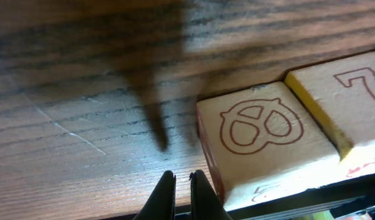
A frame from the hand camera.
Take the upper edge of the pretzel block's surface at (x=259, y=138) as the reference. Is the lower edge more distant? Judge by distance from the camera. no
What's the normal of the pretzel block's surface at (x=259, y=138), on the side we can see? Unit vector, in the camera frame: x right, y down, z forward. (-0.13, -0.53, -0.84)
